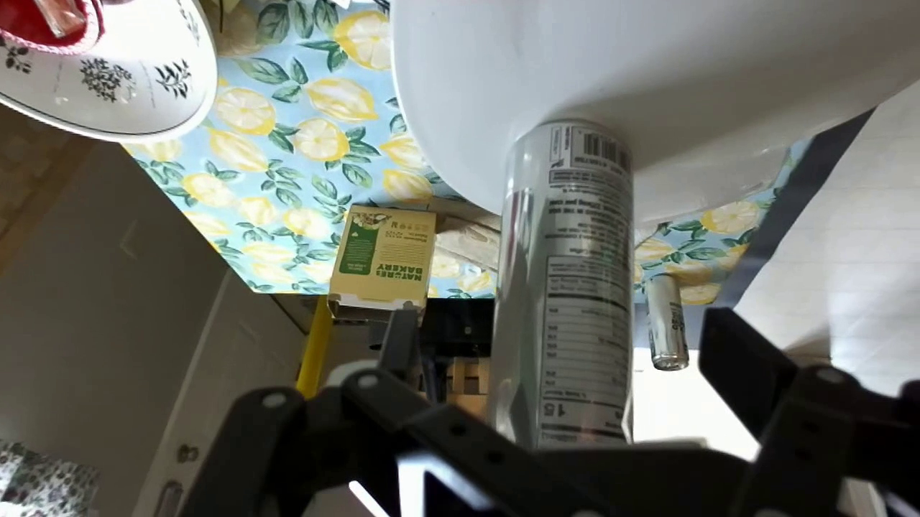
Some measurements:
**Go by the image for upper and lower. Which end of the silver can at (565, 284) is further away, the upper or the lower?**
upper

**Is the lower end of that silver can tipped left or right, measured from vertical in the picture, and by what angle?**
left by 3°

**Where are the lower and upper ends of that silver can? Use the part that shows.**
(557, 450) and (573, 121)

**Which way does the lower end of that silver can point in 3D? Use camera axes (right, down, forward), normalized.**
(-0.13, 0.87, -0.47)

